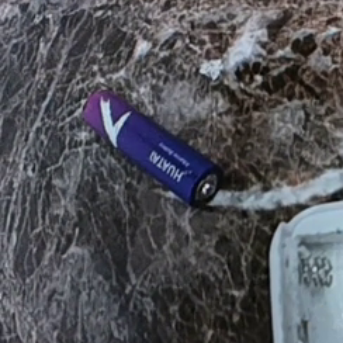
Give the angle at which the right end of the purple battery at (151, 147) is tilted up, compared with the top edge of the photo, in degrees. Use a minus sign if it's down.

-37

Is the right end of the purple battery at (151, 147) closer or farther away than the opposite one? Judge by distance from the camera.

closer

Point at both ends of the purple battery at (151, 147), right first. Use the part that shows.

(215, 195) and (88, 99)

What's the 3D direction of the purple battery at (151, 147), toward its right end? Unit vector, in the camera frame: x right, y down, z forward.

(0.66, 0.49, -0.57)

